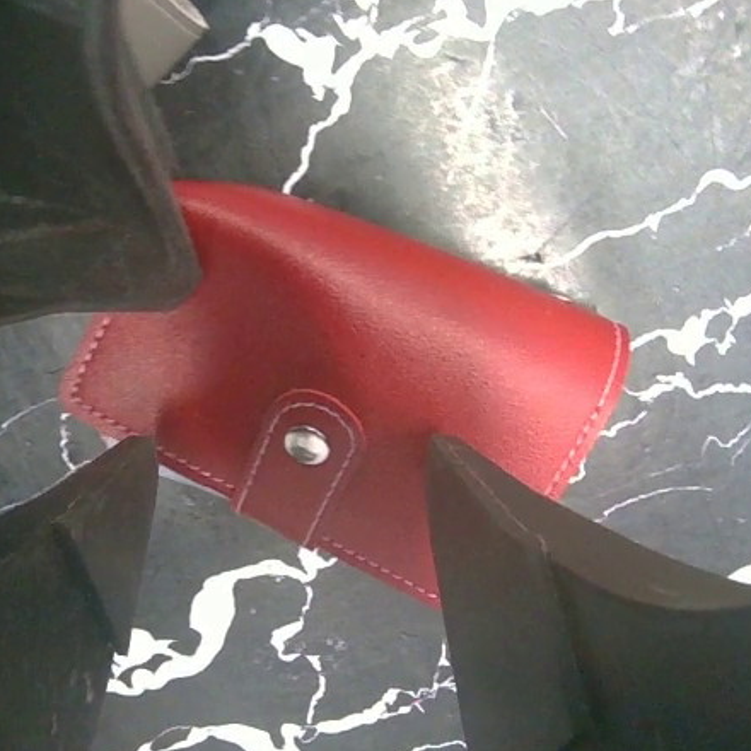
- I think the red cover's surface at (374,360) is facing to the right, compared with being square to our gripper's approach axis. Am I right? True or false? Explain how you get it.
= Normal (right, down, forward): [-0.03, 0.24, -0.97]
Fingers: [-0.08, -0.78, 0.62]
Result: False.
